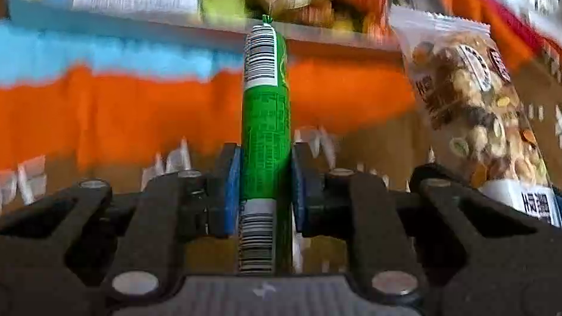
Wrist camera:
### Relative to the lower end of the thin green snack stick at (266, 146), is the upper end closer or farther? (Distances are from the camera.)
Farther

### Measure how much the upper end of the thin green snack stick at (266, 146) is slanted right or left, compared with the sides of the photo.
0 degrees

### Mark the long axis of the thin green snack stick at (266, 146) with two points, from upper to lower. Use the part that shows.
(266, 16) and (266, 274)

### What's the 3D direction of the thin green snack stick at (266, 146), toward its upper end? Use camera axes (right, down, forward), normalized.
(-0.02, -0.80, 0.60)

